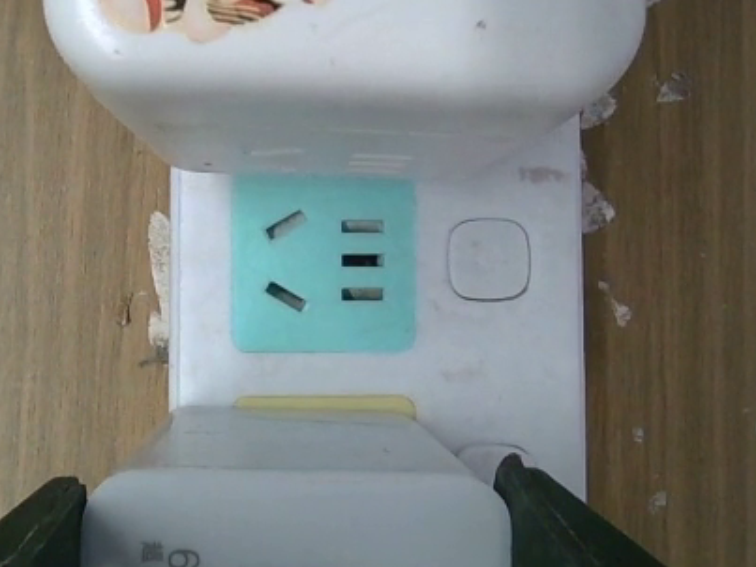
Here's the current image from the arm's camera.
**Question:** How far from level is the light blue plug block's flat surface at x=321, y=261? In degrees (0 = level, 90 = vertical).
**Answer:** 2 deg

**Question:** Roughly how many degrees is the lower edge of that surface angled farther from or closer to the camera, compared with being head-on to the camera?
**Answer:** 5 deg closer

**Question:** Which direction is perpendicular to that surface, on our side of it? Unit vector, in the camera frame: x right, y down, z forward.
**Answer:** [0.12, -0.06, -0.99]

